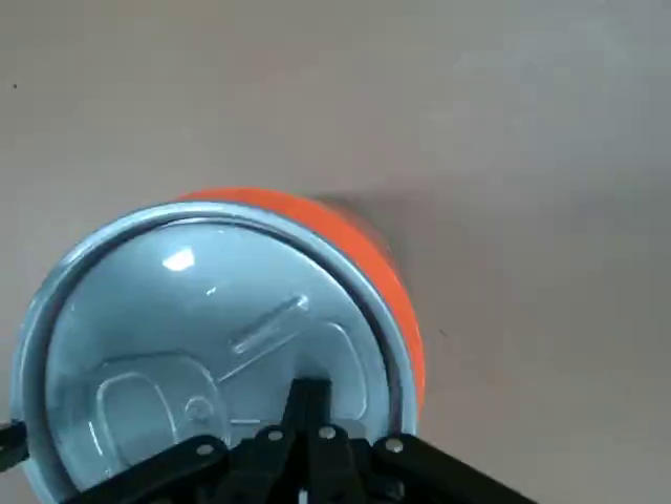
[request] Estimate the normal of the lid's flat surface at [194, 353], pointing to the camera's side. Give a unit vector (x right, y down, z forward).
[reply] x=-0.12, y=0.14, z=-0.98
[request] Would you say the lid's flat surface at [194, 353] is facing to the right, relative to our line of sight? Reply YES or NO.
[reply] NO
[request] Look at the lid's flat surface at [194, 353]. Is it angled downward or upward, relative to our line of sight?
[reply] down
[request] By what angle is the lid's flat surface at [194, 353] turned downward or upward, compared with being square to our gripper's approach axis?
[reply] down by 2 degrees
